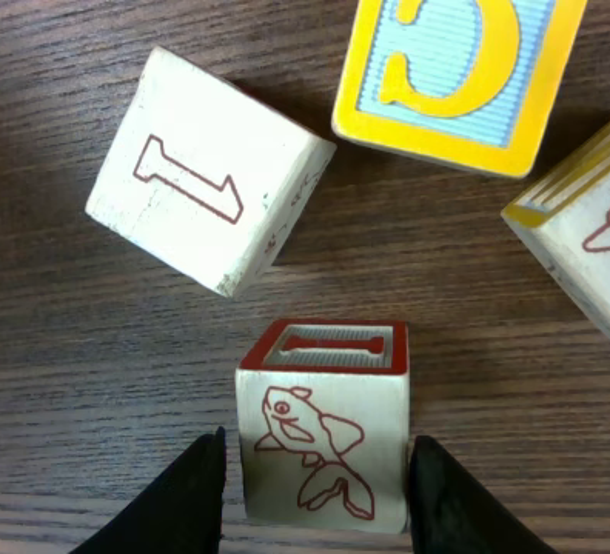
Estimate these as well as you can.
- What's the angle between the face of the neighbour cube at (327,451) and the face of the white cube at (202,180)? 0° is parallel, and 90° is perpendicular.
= 1 degree
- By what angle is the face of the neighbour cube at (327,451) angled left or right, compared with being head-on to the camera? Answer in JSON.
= {"direction": "left", "degrees": 8}
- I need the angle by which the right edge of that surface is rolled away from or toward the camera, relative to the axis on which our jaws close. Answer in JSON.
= {"direction": "toward", "degrees": 8}
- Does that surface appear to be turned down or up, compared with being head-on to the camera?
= down
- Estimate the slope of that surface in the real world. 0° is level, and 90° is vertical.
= 1 degree
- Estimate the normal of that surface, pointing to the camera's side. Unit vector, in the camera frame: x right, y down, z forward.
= (-0.17, 0.21, -0.96)
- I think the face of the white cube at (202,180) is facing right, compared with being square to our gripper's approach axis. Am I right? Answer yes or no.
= no
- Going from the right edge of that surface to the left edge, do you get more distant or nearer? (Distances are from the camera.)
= more distant
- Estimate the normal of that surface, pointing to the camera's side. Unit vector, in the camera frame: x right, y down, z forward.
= (-0.18, 0.21, -0.96)
